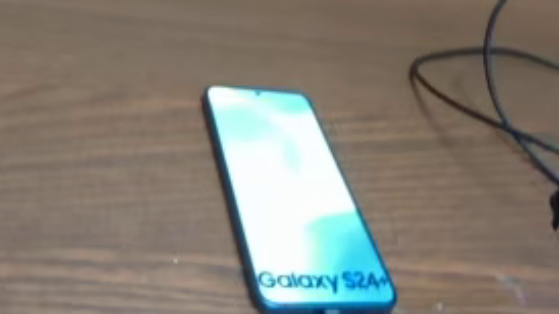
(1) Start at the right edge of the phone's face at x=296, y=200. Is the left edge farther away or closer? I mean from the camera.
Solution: Closer.
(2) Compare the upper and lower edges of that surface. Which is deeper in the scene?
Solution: Upper.
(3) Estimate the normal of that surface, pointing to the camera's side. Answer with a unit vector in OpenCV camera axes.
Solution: x=0.31, y=-0.71, z=-0.64
